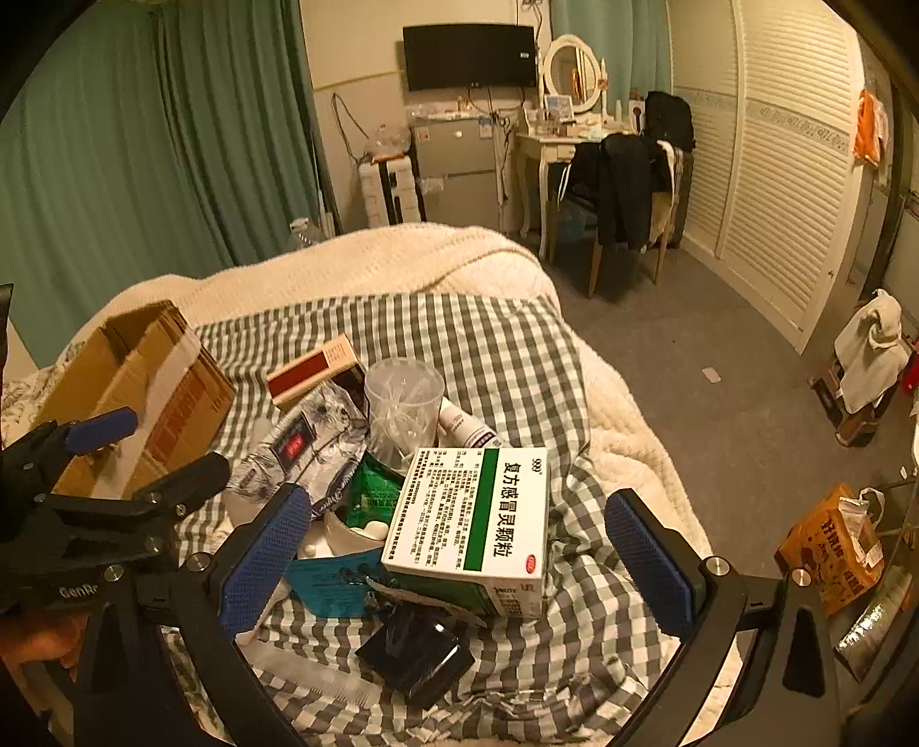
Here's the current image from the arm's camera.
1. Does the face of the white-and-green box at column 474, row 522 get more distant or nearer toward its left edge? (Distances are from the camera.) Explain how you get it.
Normal (right, down, forward): (-0.16, -0.80, -0.58)
Result: more distant
